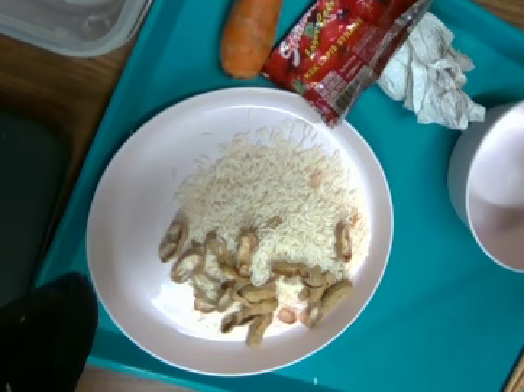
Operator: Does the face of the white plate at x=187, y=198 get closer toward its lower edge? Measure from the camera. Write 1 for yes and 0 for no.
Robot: 0
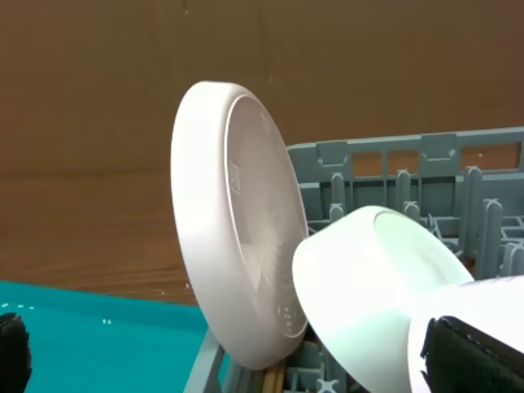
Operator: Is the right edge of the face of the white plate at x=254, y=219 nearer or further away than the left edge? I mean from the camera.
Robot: Further away
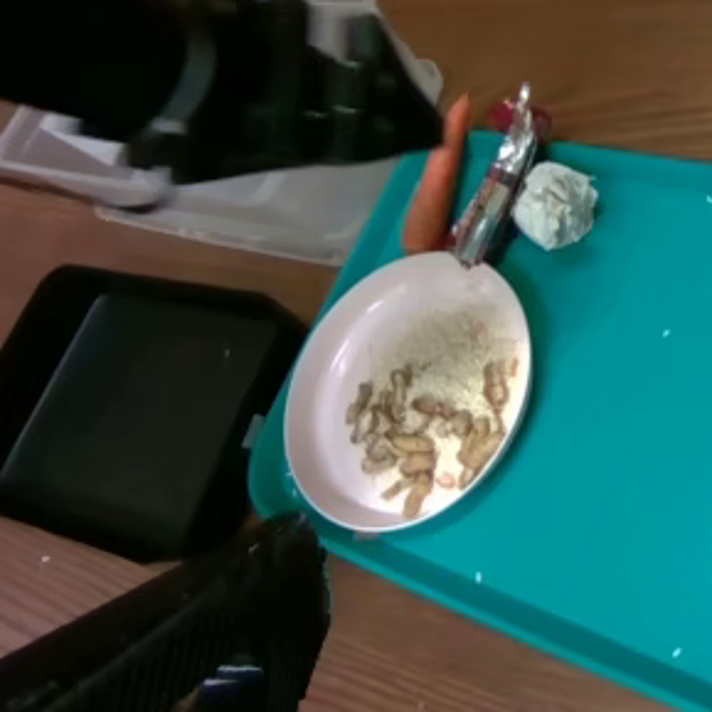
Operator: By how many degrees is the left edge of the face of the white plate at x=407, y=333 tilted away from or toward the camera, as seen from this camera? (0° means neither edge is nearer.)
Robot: 41° away
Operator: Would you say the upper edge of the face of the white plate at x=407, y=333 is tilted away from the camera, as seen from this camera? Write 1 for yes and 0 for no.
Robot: 1
